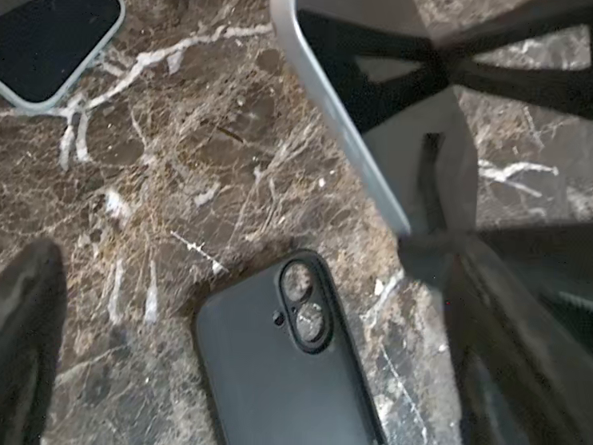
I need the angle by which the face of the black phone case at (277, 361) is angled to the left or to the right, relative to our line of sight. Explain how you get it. Normal (right, down, forward): [0.44, -0.08, -0.89]
Result: right by 25°
